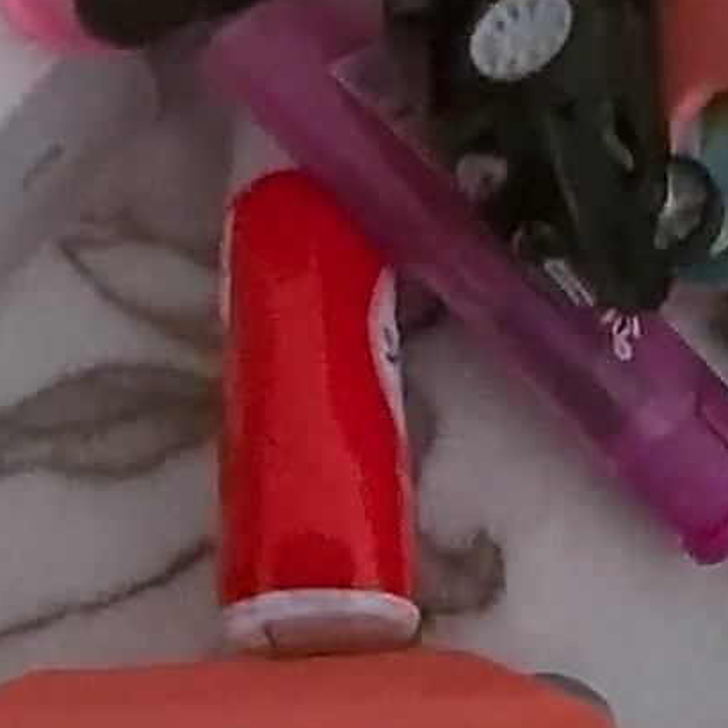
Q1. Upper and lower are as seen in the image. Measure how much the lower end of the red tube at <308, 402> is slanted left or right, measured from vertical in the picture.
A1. 5 deg right

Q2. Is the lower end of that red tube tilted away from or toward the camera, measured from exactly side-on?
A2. toward

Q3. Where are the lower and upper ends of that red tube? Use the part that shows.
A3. <331, 653> and <287, 152>

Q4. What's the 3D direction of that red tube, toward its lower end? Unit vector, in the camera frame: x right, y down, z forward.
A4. [0.10, 0.89, -0.44]

